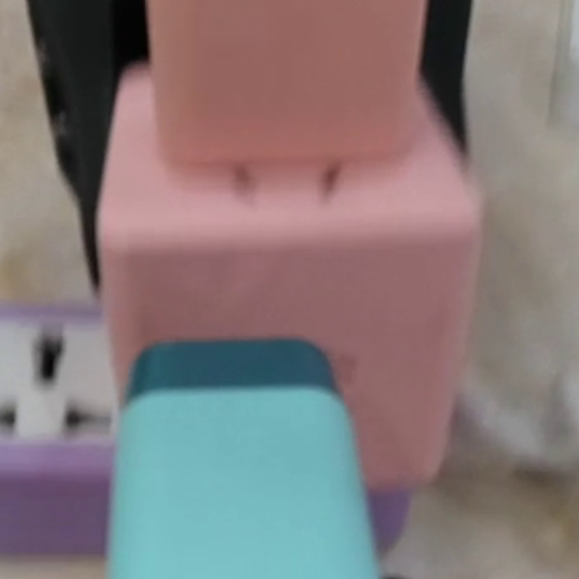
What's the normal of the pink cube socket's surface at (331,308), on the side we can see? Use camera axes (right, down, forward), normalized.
x=0.09, y=0.60, z=-0.79

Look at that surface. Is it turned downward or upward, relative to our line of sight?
Downward

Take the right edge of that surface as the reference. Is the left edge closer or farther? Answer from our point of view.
Closer

